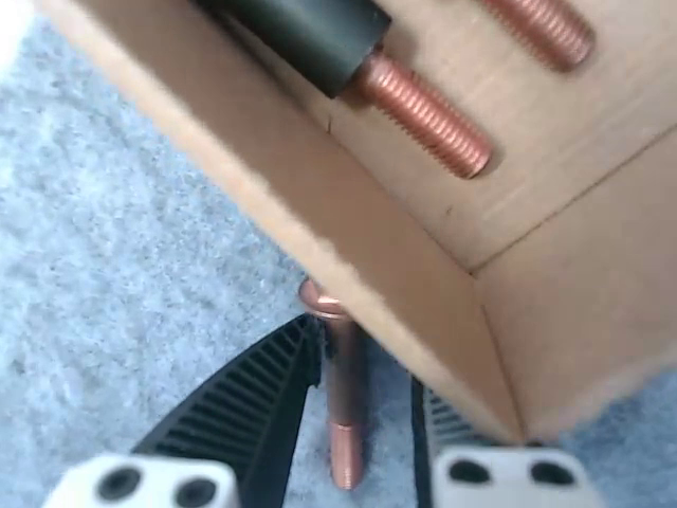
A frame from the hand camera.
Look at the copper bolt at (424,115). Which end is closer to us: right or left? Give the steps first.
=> Ends: right (484,167); left (363,62)
Axis, left to right (right, down, forward): (0.79, 0.56, 0.26)
Result: the left end
